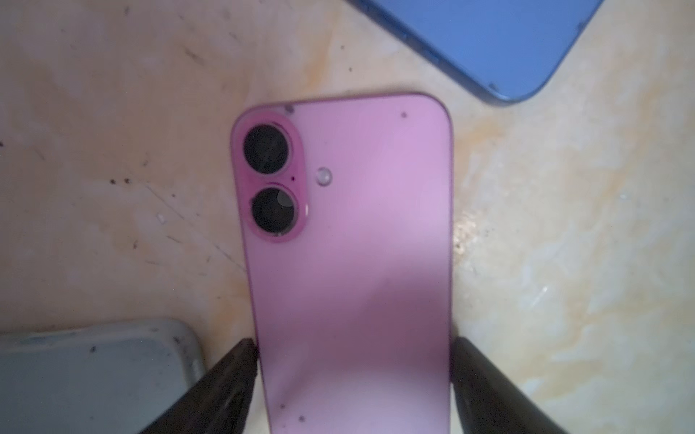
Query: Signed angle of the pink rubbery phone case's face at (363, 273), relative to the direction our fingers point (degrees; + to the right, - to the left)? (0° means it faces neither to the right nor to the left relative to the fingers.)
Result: -2
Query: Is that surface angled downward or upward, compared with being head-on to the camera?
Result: Down.
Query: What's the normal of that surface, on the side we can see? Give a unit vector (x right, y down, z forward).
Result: (-0.04, 0.18, -0.98)
